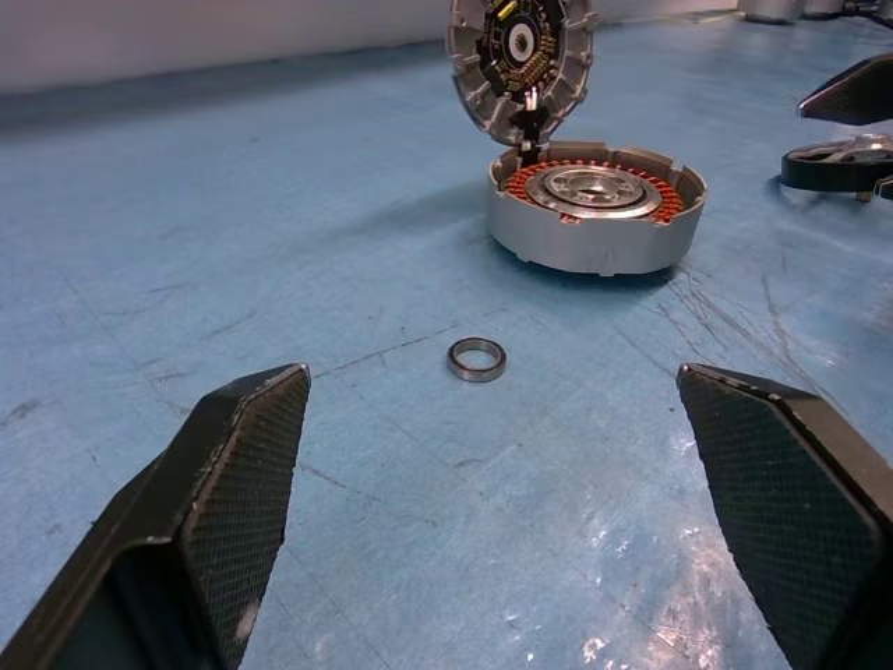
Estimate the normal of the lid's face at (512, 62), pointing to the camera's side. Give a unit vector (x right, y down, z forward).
[0.37, 0.32, -0.87]
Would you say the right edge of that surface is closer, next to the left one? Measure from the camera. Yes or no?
No
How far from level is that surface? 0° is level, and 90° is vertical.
74°
